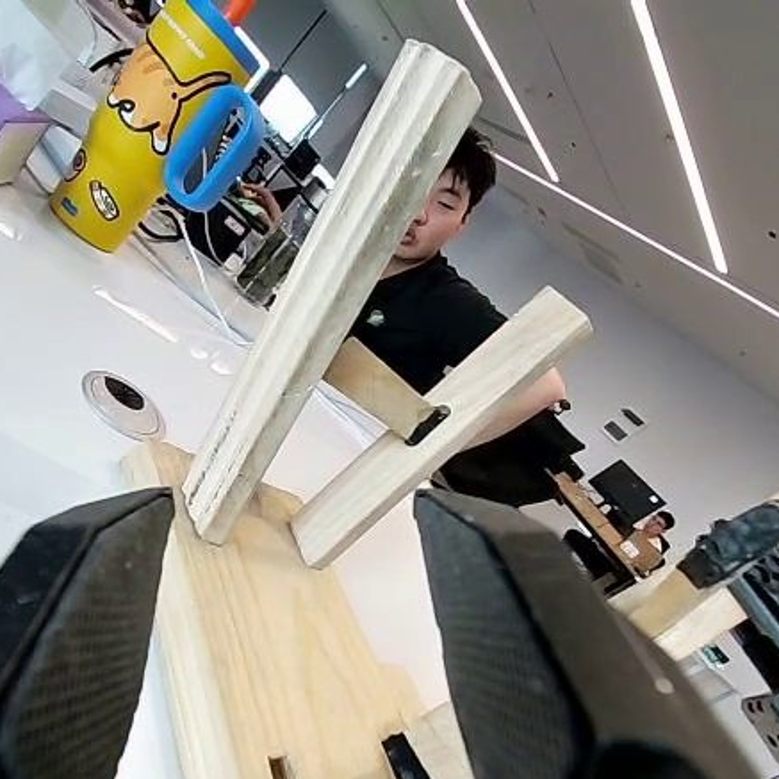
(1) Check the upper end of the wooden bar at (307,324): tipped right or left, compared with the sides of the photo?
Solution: Right
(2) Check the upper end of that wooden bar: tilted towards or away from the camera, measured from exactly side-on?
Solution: Towards the camera
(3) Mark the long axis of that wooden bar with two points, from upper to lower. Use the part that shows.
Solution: (449,58) and (194,533)
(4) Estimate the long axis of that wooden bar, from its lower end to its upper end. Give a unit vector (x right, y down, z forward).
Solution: x=0.52, y=-0.84, z=-0.16
